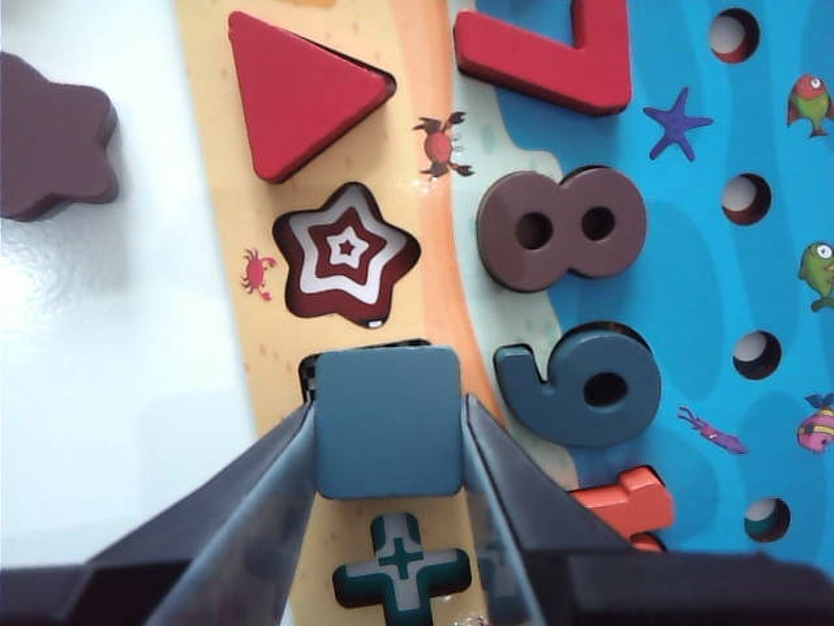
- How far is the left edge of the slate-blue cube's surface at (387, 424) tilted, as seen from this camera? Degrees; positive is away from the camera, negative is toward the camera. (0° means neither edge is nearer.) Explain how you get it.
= Normal (right, down, forward): x=-0.05, y=-0.12, z=-0.99
Result: 6
